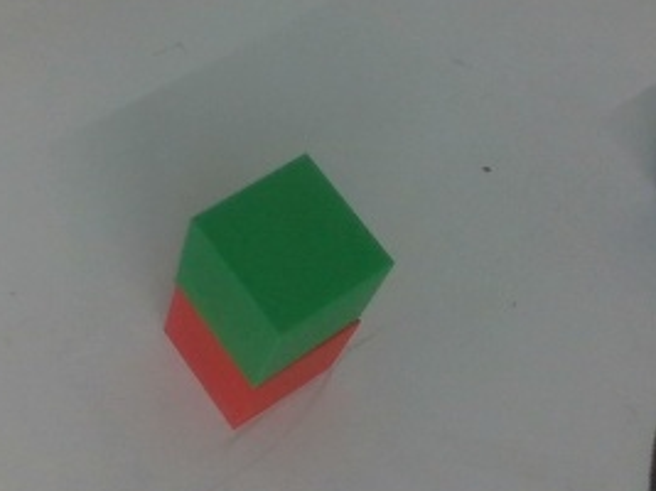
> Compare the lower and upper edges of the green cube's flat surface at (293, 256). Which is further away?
Upper.
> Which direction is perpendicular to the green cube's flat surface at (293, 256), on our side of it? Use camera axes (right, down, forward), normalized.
[0.15, -0.38, -0.91]
